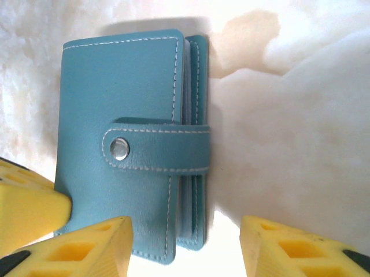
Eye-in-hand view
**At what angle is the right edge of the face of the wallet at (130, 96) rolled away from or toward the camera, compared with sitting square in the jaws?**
24° toward

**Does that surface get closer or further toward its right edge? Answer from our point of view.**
closer

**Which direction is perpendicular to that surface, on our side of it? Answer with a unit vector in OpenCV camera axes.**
[-0.40, 0.00, -0.92]

